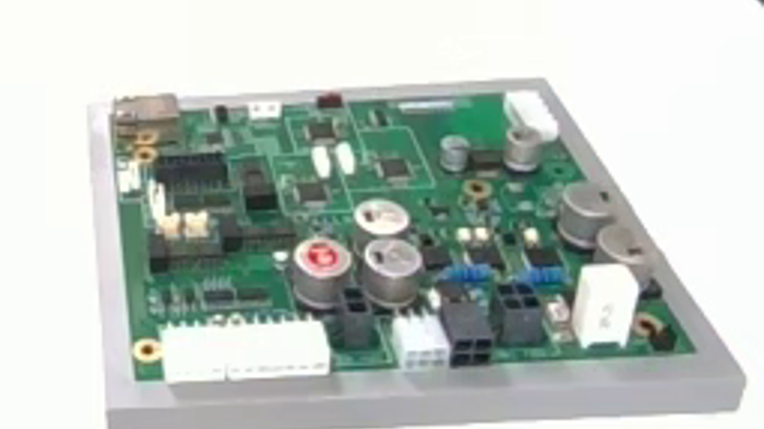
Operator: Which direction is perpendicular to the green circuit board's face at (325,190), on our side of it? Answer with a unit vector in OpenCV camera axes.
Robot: [0.12, -0.75, -0.65]
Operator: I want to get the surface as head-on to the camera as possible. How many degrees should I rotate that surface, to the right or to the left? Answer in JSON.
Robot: {"turn": "left", "degrees": 8}
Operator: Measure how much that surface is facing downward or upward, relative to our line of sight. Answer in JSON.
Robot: {"direction": "up", "degrees": 50}
